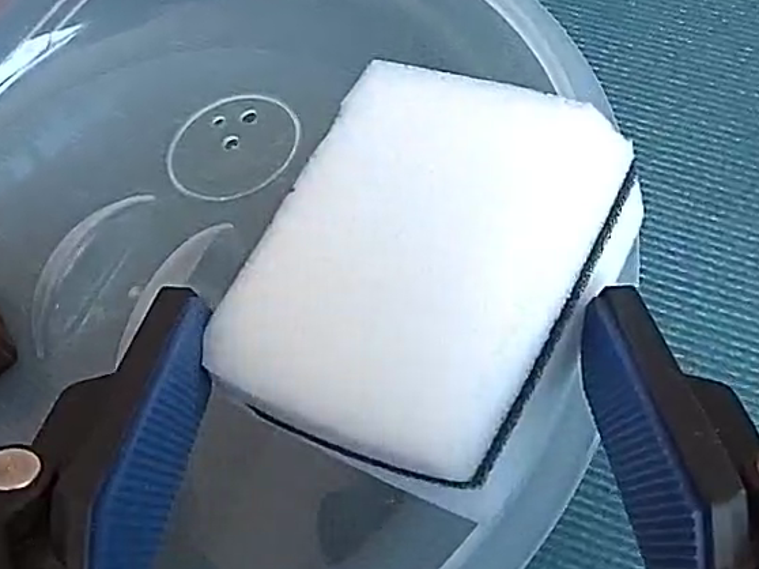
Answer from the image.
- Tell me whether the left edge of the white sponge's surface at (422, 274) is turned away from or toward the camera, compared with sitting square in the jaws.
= away from the camera
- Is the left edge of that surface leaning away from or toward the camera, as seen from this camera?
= away from the camera
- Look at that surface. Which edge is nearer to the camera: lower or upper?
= the lower edge
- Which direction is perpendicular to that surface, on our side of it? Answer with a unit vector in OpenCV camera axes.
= x=-0.21, y=-0.39, z=-0.90
